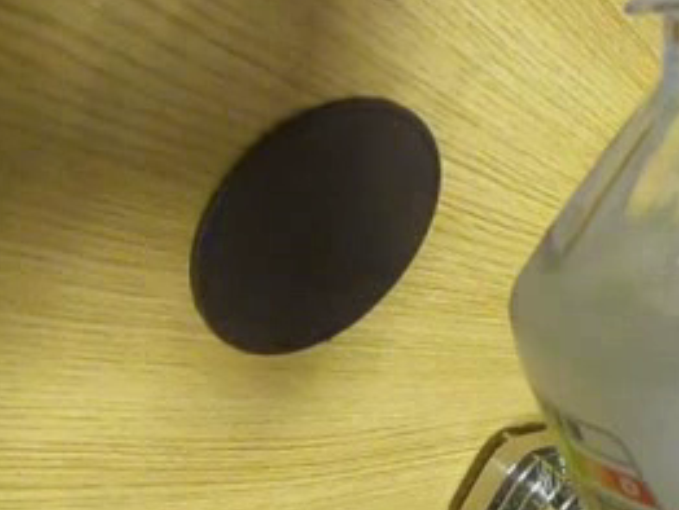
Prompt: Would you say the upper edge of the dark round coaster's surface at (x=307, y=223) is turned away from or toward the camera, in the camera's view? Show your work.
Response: Normal (right, down, forward): x=0.56, y=0.51, z=-0.65
Result: Toward the camera

